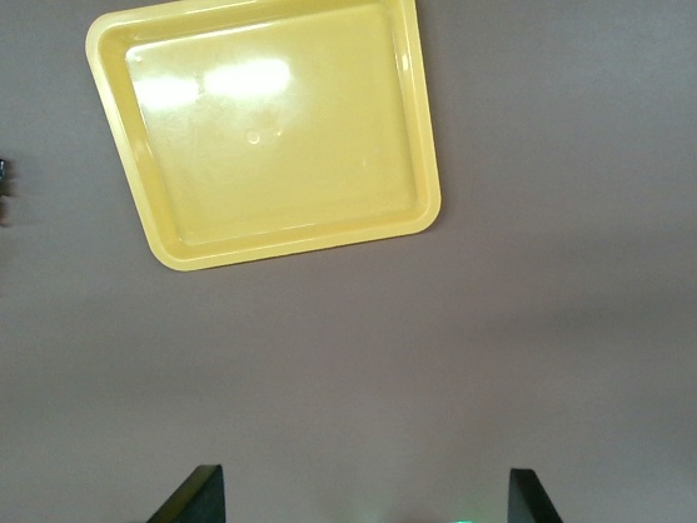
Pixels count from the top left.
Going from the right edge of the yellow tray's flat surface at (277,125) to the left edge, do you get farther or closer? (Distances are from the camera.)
farther

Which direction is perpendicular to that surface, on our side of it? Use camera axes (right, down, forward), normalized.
(-0.07, 0.23, -0.97)

